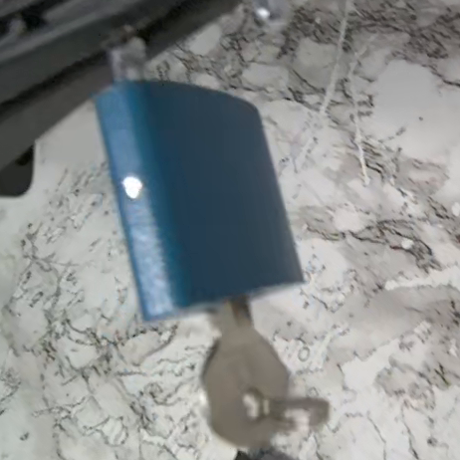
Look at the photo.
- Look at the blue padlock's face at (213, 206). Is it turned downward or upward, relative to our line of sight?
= Up
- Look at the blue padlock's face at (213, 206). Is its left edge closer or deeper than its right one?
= Closer
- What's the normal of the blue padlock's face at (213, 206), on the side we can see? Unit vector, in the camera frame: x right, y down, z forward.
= x=0.65, y=-0.27, z=-0.71
